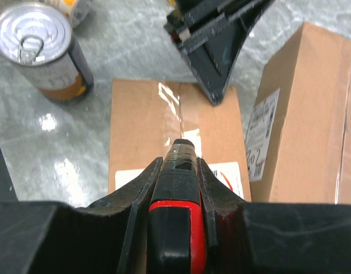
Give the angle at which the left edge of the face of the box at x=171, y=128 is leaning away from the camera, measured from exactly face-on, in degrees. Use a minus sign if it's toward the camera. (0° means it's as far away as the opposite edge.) -9
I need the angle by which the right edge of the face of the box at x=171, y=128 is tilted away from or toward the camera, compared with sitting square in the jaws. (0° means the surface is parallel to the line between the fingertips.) 13° away
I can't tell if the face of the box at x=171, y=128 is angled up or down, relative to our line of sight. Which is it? up
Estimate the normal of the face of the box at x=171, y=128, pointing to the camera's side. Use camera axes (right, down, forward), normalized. x=0.16, y=-0.25, z=-0.95
